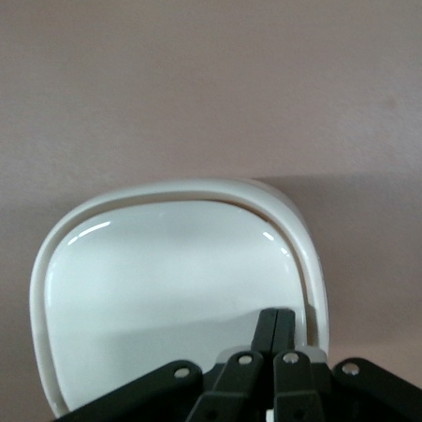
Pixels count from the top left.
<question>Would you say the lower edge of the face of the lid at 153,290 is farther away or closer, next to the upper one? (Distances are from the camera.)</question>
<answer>Farther away.</answer>
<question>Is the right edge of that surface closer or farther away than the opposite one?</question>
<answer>Closer.</answer>
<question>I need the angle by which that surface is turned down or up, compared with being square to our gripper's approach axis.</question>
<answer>3 deg down.</answer>
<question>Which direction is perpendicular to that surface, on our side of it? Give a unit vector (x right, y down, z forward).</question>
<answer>(-0.24, 0.22, -0.95)</answer>
